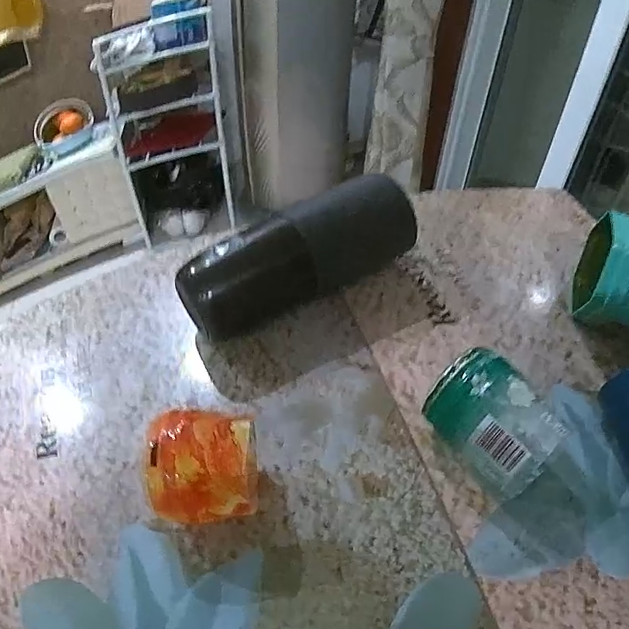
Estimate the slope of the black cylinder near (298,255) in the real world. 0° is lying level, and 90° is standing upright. 6 degrees
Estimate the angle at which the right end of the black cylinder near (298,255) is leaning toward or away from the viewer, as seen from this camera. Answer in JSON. {"direction": "away", "degrees": 19}
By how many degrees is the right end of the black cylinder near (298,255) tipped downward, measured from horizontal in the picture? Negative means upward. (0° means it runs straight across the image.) -27
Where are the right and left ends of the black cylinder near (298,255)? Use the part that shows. (410,203) and (191,317)
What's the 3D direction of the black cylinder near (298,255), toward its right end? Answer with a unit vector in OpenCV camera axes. x=0.83, y=-0.49, z=0.28
